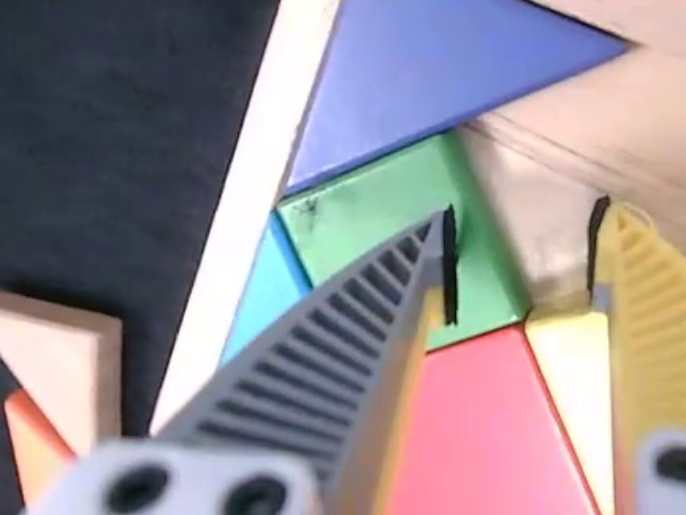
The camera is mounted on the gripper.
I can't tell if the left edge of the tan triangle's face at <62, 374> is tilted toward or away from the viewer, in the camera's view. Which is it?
Away from the viewer
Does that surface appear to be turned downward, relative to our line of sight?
Yes
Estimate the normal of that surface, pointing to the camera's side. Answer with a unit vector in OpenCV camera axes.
(-0.37, 0.42, -0.83)
